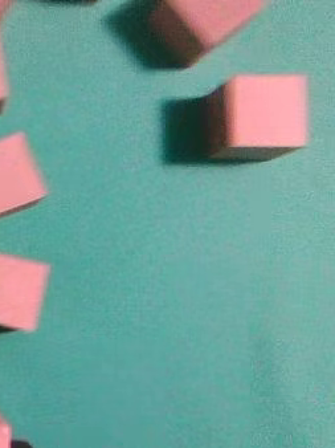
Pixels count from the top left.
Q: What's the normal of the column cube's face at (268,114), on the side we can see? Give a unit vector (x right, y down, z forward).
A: [0.28, -0.11, -0.95]
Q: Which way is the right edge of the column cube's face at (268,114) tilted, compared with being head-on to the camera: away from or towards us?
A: Away.
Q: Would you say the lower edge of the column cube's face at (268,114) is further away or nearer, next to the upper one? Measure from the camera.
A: Nearer.
